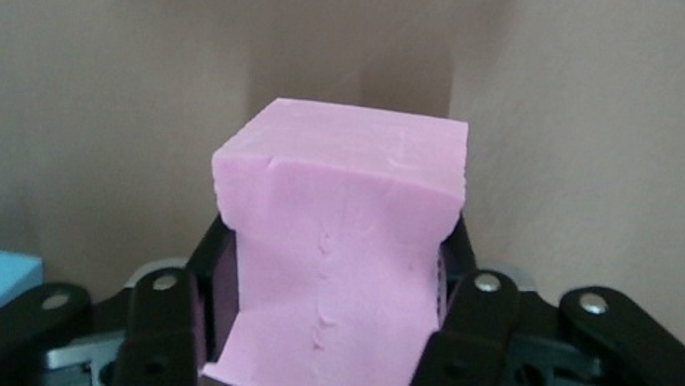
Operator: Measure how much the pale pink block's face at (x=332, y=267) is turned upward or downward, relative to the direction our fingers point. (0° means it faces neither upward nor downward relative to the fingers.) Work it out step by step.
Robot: Normal (right, down, forward): (-0.16, 0.42, -0.89)
Fingers: (0.06, -0.35, 0.94)
Result: 5° downward
